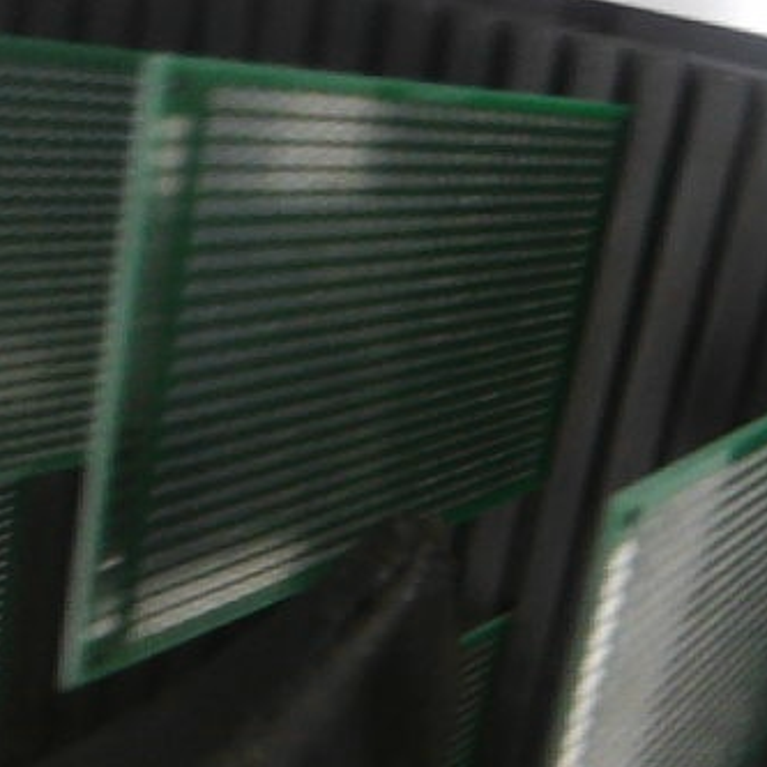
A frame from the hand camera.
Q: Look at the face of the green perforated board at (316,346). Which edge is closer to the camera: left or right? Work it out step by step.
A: Normal (right, down, forward): x=0.72, y=0.34, z=-0.61
Result: The left edge
